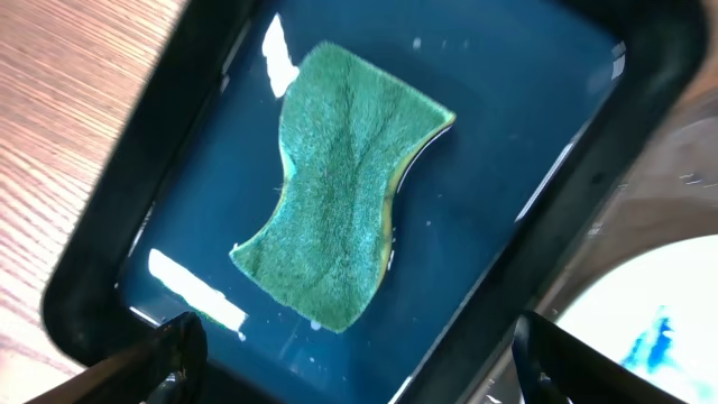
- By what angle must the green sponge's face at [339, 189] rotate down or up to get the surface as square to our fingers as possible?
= Turn it down by 18 degrees.
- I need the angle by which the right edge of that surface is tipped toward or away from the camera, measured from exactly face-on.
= Toward by 8 degrees.
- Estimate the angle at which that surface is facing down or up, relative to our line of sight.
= Down by 6 degrees.
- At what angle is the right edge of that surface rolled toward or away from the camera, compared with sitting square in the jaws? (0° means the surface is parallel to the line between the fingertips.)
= Toward by 5 degrees.
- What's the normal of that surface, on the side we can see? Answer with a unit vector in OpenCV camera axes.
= (-0.09, 0.13, -0.99)
